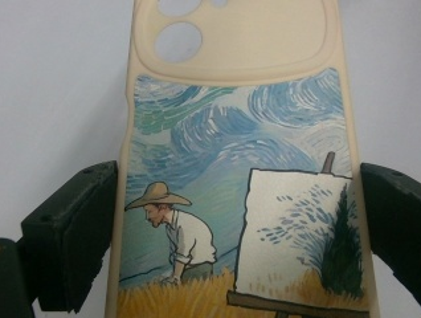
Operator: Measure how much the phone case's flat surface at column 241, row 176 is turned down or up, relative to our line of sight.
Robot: up by 15 degrees
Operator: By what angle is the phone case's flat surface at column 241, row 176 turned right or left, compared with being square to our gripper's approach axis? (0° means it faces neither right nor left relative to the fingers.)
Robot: left by 1 degree
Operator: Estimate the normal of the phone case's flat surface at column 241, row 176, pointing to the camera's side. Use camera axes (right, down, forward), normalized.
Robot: x=-0.01, y=-0.32, z=-0.95
